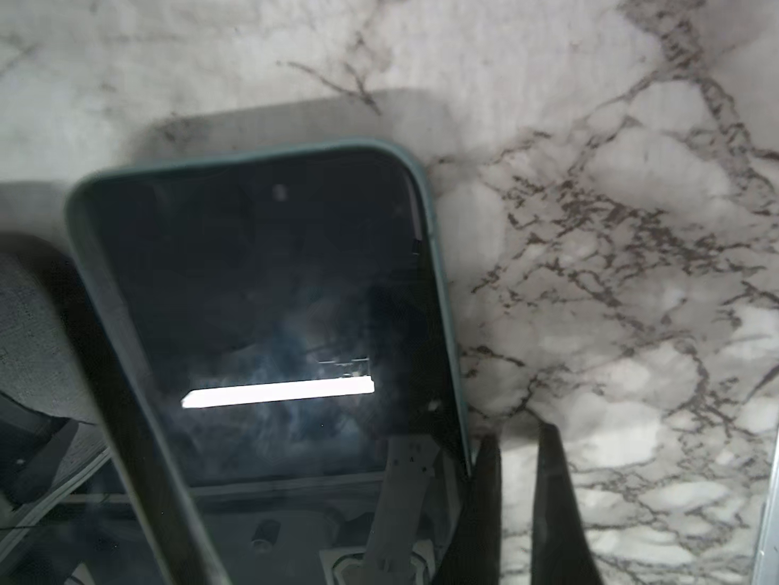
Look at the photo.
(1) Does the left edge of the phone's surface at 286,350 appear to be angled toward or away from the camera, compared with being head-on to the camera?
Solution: Away
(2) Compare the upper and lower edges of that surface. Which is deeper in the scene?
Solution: Lower
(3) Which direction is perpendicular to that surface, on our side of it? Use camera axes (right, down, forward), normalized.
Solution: (-0.21, 0.37, -0.90)
